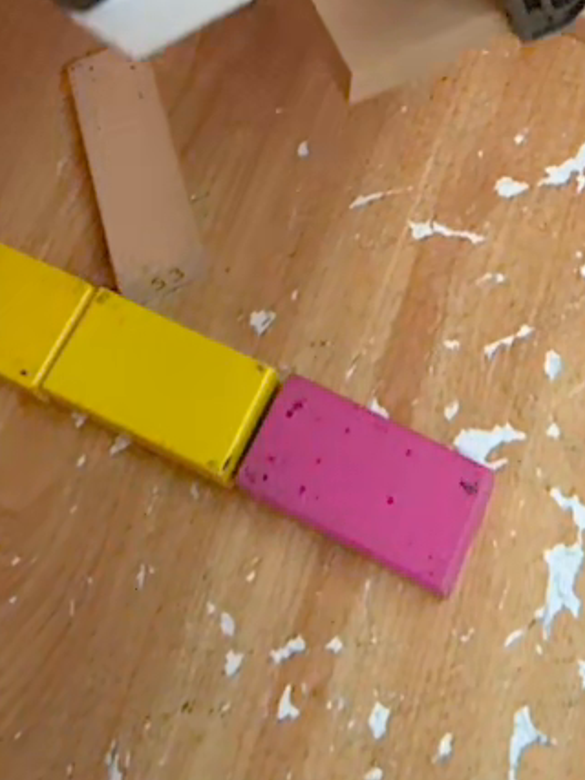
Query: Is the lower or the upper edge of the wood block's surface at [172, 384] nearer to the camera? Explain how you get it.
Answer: Normal (right, down, forward): x=-0.22, y=-0.28, z=-0.93
Result: The lower edge
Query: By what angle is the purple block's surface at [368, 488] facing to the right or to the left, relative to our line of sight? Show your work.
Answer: Normal (right, down, forward): x=-0.23, y=-0.27, z=-0.94
Result: To the left by 10 degrees
